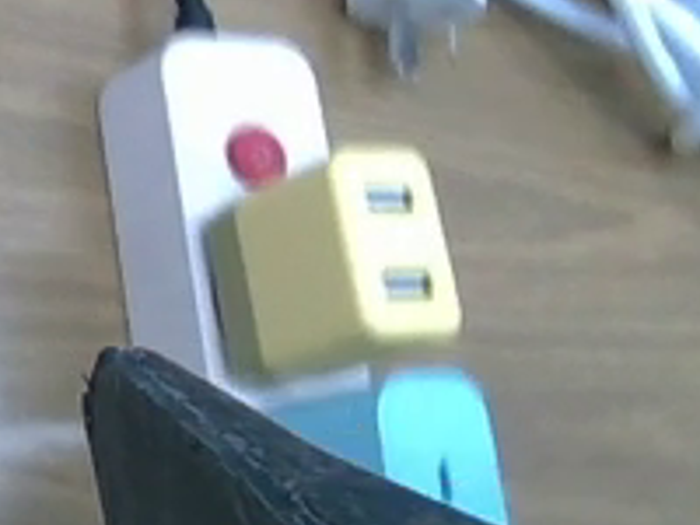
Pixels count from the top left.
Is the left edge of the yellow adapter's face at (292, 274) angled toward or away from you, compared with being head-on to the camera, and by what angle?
away from me by 50 degrees
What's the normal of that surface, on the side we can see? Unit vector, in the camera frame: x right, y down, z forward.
x=-0.74, y=0.01, z=-0.67
